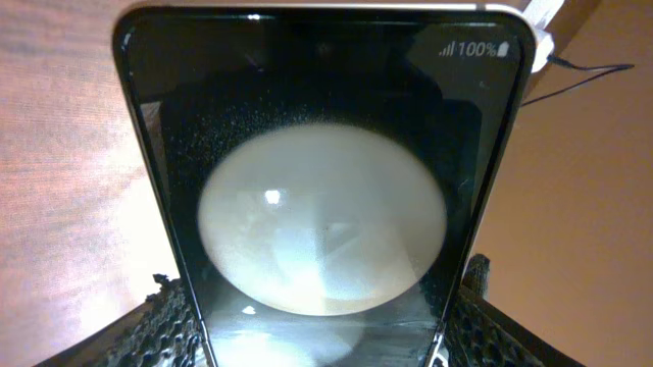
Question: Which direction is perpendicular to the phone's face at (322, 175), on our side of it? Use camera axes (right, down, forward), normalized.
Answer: (0.00, 0.48, -0.88)

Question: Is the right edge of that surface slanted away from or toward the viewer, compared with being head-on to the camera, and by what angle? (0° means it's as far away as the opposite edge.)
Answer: 0 degrees

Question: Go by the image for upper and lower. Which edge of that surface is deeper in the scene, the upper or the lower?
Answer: lower

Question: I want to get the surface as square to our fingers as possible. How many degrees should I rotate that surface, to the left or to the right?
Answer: turn it left by 1 degree

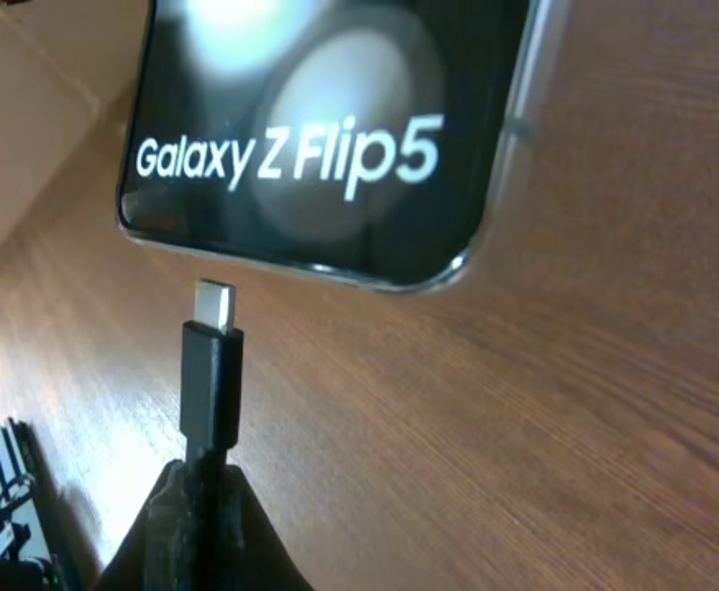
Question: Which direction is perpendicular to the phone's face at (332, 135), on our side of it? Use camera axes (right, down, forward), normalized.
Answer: (-0.54, -0.10, -0.84)

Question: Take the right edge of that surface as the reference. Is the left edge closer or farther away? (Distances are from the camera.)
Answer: farther away

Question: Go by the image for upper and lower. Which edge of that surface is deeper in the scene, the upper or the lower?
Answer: upper

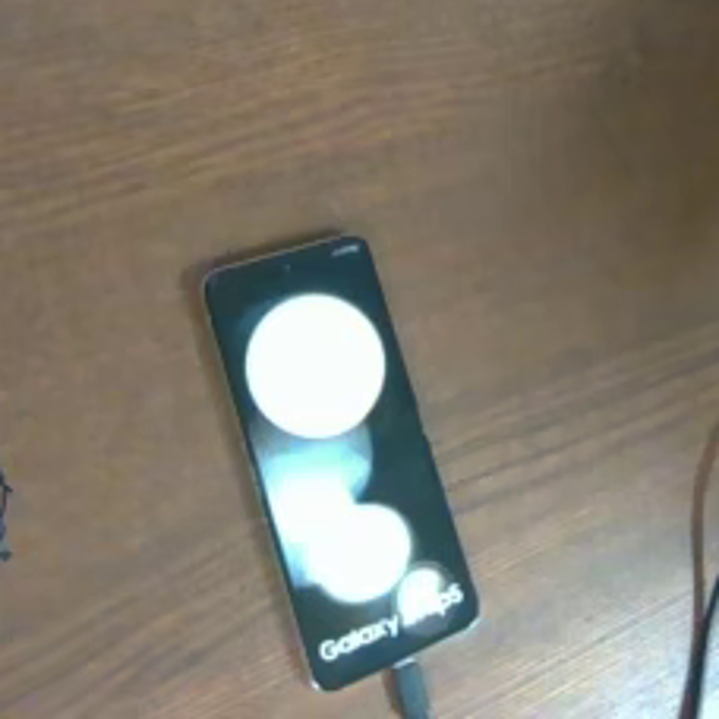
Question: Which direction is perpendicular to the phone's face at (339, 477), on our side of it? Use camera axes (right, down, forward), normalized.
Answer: (0.25, -0.09, -0.96)

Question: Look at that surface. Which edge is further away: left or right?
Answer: right

